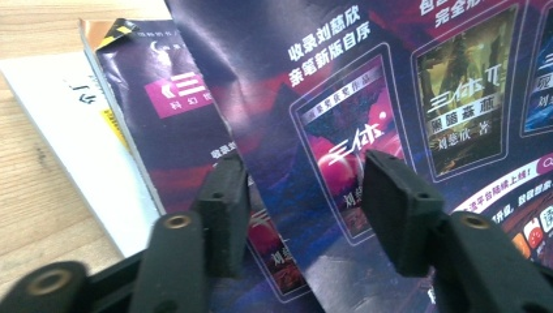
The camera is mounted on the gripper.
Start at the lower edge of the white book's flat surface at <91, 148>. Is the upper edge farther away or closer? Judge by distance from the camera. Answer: Farther away
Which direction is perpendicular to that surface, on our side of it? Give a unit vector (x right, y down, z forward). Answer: x=0.29, y=-0.59, z=-0.75
